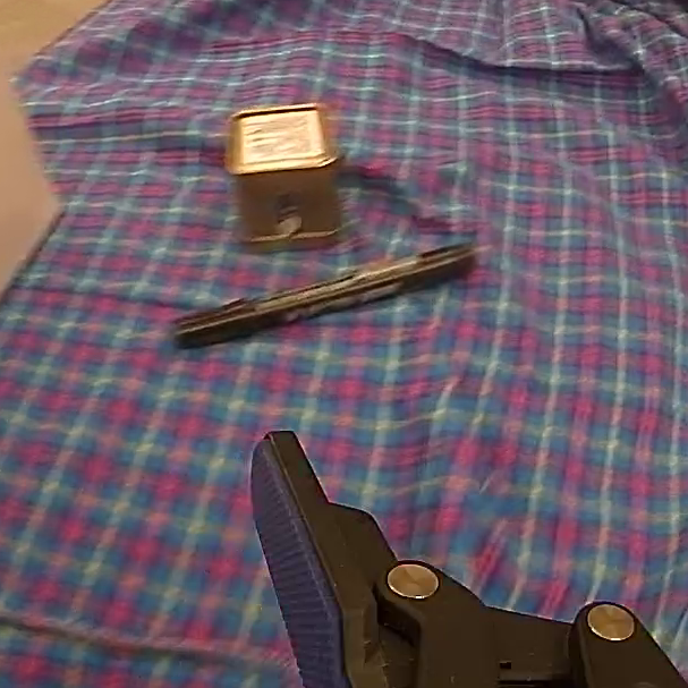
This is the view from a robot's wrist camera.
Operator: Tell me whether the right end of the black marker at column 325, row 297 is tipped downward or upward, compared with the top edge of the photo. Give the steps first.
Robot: Ends: right column 477, row 256; left column 171, row 336
Result: Up
